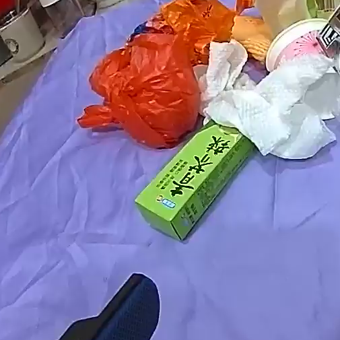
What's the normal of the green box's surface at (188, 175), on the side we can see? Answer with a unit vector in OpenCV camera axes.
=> x=-0.32, y=-0.65, z=-0.69
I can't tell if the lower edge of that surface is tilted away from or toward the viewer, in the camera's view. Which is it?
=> toward the viewer
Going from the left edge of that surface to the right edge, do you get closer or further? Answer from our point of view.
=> closer
